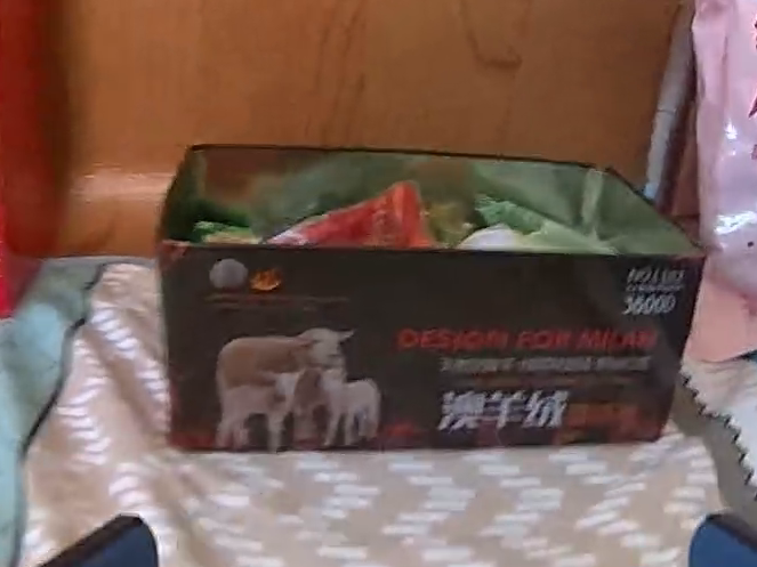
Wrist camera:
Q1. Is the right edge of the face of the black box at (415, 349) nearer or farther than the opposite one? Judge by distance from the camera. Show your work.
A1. Normal (right, down, forward): (0.12, 0.41, -0.90)
Result: Farther

